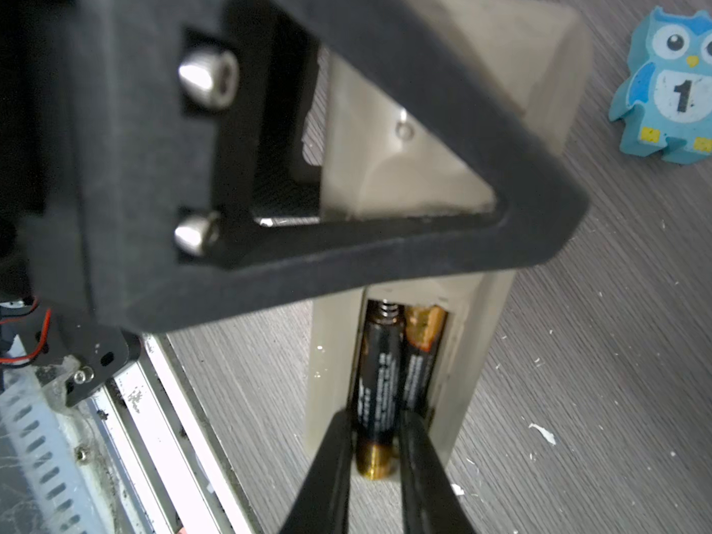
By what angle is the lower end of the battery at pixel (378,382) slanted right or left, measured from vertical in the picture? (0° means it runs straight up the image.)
Left by 3 deg
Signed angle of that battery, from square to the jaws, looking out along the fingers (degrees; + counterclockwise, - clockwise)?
-3
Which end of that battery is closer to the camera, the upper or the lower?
Upper
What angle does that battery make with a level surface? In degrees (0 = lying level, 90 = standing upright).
16 deg
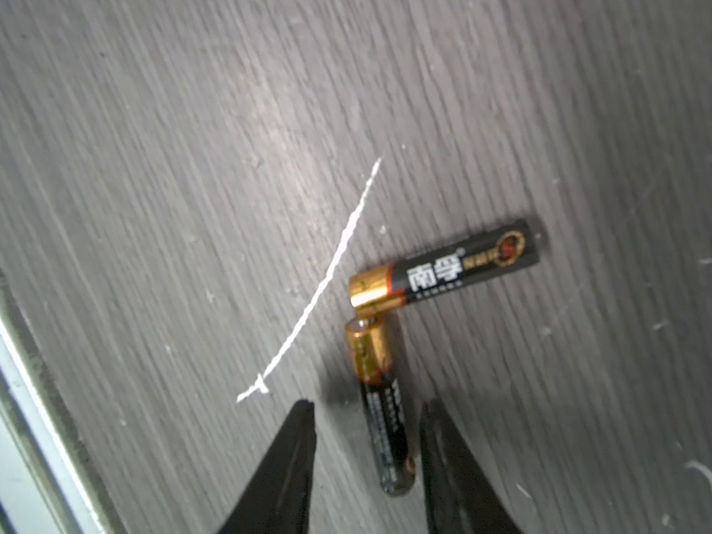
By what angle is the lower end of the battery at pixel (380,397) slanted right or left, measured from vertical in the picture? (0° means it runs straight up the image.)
Right by 12 deg
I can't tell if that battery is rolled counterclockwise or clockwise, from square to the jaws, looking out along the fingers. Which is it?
Counterclockwise
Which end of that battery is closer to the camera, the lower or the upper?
Upper
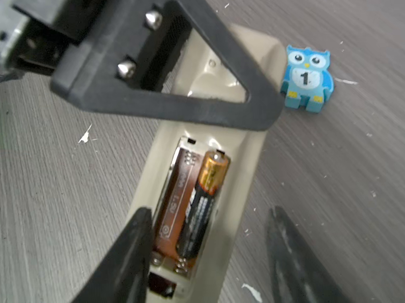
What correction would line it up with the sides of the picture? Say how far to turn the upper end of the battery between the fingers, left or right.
Turn it left by 18 deg
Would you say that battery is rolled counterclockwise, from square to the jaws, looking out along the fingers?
Nope
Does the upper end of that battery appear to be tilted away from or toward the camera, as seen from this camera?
Toward
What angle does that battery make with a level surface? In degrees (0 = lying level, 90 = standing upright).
32 deg
